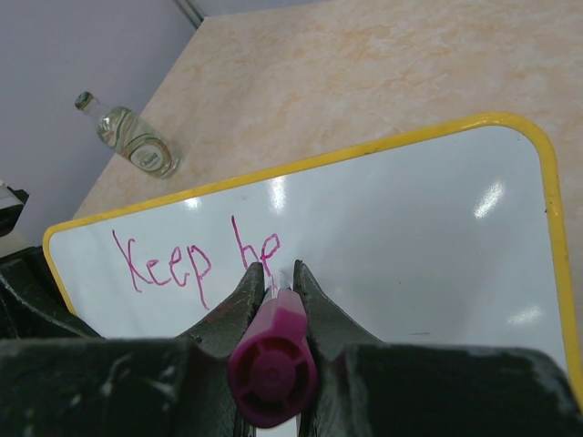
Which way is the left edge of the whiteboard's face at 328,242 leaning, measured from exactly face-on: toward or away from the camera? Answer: away
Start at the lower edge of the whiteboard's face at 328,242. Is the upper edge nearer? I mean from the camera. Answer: yes
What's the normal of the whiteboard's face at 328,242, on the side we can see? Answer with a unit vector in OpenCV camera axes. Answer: [-0.37, 0.28, -0.89]
